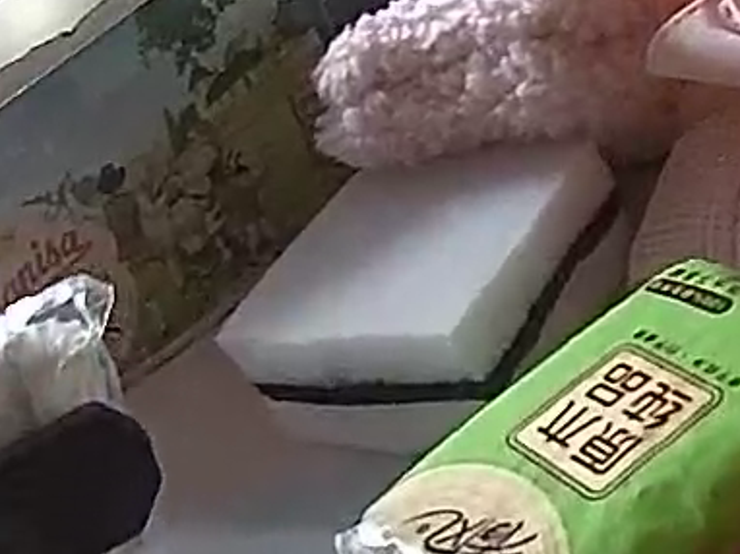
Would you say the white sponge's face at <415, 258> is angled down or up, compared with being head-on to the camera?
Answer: Up.
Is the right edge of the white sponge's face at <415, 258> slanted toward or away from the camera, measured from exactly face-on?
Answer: Toward the camera.
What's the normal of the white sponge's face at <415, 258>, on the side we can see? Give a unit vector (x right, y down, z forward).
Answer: (-0.46, -0.74, -0.49)
